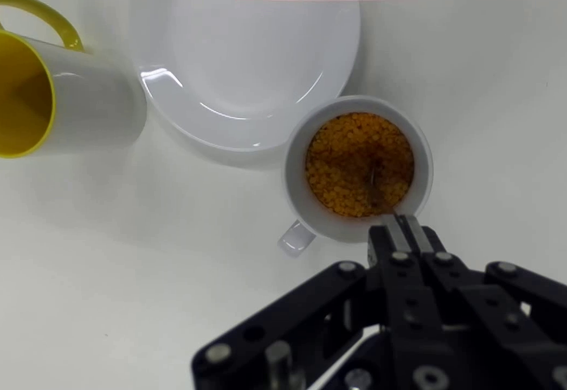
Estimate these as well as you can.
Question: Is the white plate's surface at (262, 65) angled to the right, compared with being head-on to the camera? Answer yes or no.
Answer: No.

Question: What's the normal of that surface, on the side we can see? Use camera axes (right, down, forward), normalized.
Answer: x=-0.24, y=0.16, z=-0.96

